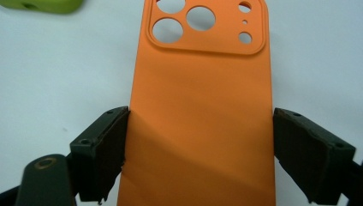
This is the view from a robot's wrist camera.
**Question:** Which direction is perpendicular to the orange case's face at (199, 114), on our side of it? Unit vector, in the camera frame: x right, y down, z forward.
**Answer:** x=0.00, y=-0.17, z=-0.99

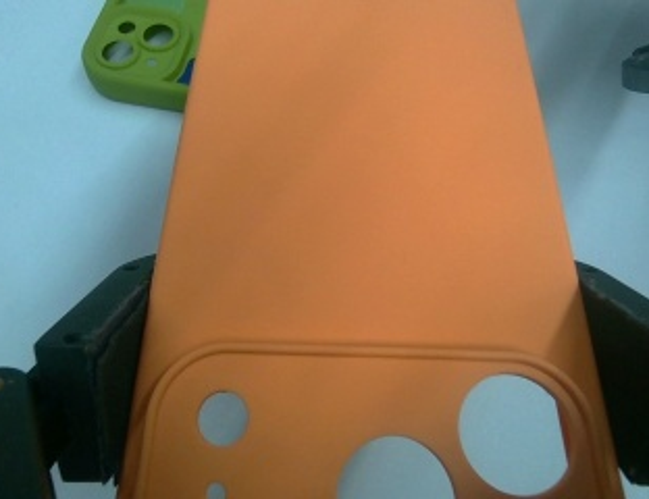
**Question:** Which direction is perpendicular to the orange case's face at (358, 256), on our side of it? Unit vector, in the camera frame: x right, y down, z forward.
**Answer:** x=0.01, y=-0.36, z=-0.93

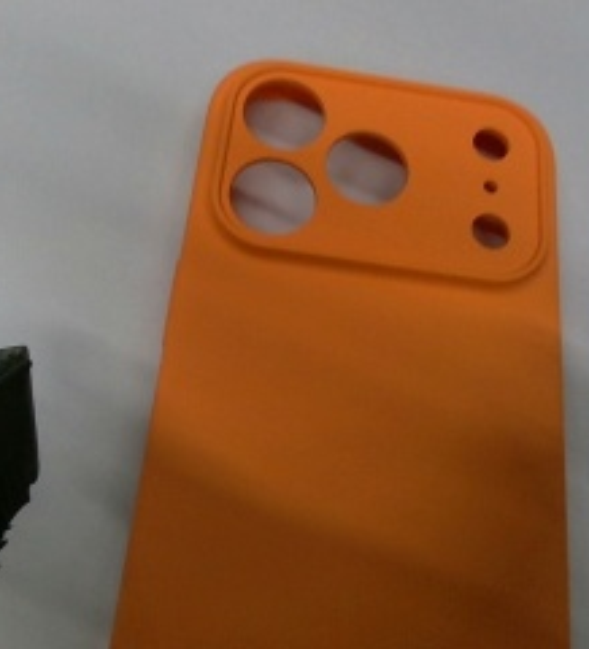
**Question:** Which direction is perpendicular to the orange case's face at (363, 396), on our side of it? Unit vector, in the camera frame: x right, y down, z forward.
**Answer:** x=0.13, y=-0.27, z=-0.95

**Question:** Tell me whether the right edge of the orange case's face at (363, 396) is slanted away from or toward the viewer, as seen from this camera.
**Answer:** away

